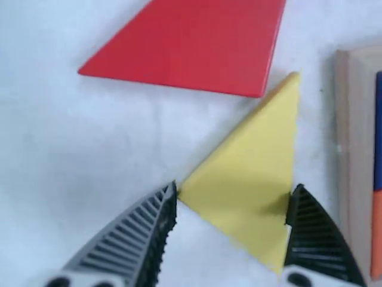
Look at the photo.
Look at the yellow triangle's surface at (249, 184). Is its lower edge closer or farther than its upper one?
Farther
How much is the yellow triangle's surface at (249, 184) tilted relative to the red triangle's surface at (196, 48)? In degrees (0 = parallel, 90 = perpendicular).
8°
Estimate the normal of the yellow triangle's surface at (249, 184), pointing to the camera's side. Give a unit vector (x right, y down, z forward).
[-0.02, 0.35, -0.94]
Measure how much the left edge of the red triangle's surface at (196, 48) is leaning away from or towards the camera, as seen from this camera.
Away by 3°
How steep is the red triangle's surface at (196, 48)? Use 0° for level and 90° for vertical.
7°
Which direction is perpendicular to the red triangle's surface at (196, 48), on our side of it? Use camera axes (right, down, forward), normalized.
[-0.08, 0.24, -0.97]
